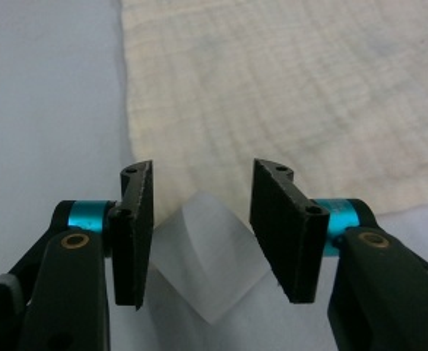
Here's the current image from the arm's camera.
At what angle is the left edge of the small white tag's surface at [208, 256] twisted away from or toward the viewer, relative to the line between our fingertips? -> 6 degrees away
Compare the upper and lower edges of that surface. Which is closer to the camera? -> lower
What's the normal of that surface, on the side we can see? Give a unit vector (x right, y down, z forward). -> (0.03, -0.43, -0.90)
